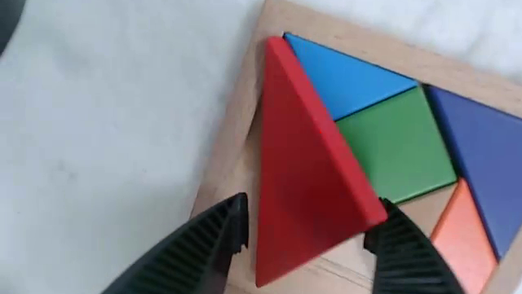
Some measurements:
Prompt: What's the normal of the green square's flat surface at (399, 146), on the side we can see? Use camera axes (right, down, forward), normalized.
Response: x=-0.13, y=0.22, z=-0.97

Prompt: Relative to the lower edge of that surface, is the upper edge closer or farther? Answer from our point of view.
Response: closer

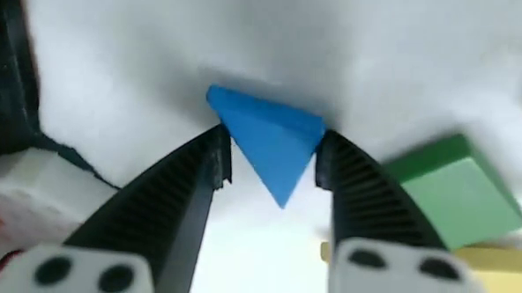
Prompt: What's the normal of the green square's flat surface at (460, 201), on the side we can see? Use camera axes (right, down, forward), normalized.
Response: x=-0.14, y=0.69, z=-0.71

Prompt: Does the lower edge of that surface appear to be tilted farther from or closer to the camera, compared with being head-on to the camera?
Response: farther

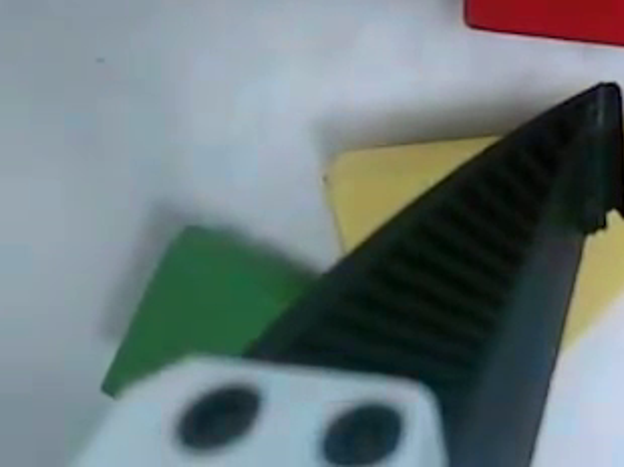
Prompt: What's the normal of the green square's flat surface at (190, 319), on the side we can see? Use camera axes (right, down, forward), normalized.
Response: x=-0.29, y=0.55, z=-0.78

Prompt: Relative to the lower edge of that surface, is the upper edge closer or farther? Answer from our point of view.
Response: closer

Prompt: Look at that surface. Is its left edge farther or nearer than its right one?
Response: farther

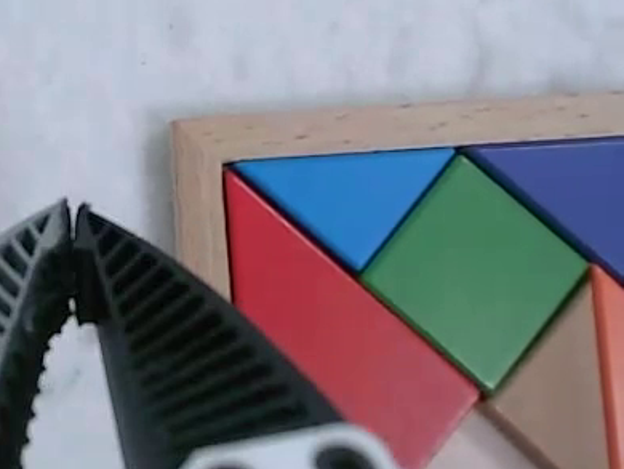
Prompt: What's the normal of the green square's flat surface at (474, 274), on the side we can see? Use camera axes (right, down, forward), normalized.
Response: x=0.28, y=0.03, z=-0.96

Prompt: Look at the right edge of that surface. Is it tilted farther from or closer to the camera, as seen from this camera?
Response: farther

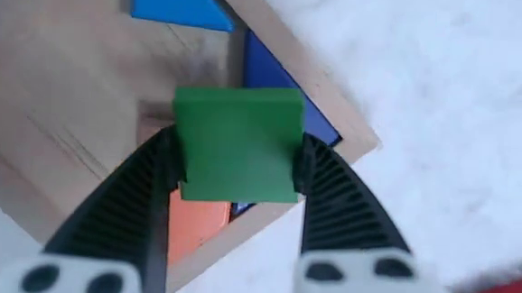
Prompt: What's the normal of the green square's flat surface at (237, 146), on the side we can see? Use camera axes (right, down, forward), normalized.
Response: x=-0.02, y=0.57, z=-0.82

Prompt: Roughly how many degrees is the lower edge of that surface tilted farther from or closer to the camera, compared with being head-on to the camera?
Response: farther by 35°

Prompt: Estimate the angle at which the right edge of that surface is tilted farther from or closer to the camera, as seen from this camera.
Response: closer by 4°

